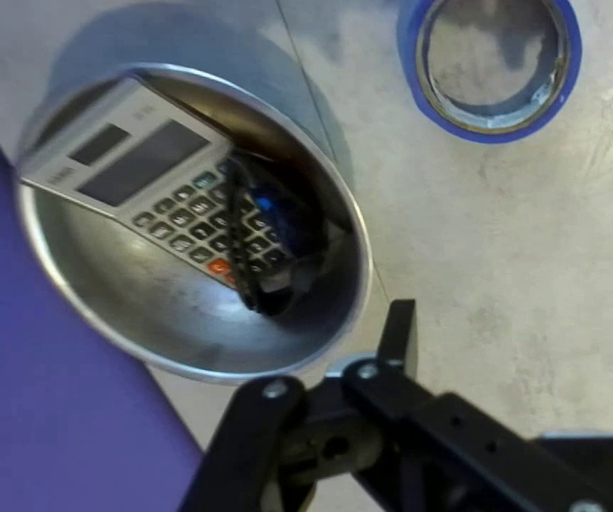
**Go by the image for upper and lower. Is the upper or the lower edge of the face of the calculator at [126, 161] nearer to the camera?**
upper

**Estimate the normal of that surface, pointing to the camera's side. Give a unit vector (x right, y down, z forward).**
x=0.01, y=0.83, z=-0.56

